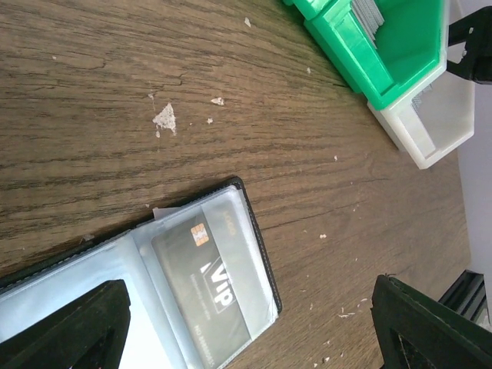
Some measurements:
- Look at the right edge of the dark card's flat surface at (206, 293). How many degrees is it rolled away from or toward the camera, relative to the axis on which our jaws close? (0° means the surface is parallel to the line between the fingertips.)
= away from the camera by 38 deg
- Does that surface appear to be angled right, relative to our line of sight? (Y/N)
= Y
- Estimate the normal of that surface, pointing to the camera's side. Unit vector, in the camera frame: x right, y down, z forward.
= (0.61, -0.05, -0.79)
